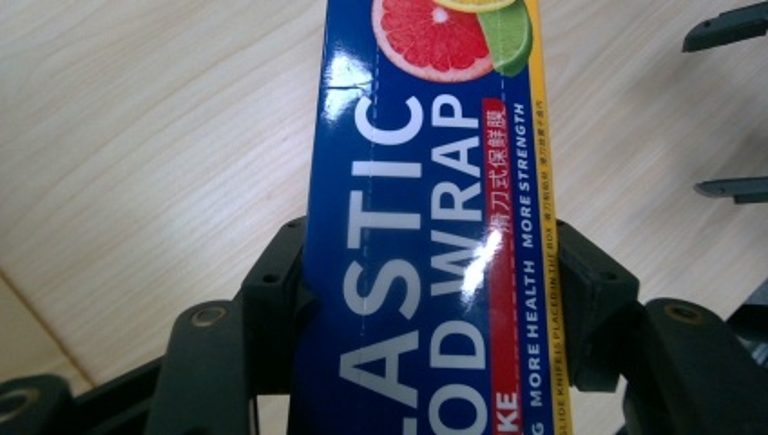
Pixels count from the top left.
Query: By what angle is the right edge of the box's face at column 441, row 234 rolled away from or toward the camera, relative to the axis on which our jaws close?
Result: away from the camera by 2 degrees
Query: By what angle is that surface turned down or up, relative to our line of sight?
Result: up by 13 degrees
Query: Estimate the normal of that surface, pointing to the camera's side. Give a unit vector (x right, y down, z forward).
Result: [0.03, -0.26, -0.96]
